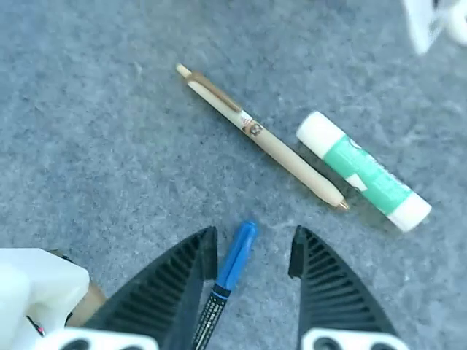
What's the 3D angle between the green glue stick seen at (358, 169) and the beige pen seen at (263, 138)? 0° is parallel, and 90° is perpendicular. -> 6 degrees.
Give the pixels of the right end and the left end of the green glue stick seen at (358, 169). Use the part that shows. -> (419, 223) and (304, 121)
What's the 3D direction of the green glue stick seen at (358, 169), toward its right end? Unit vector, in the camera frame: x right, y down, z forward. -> x=0.66, y=0.69, z=-0.30
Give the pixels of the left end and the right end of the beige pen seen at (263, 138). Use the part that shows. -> (177, 65) and (347, 209)
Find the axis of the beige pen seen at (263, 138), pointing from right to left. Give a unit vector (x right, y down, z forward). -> x=-0.72, y=-0.65, z=0.23
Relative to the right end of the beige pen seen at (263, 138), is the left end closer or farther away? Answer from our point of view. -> Farther away.
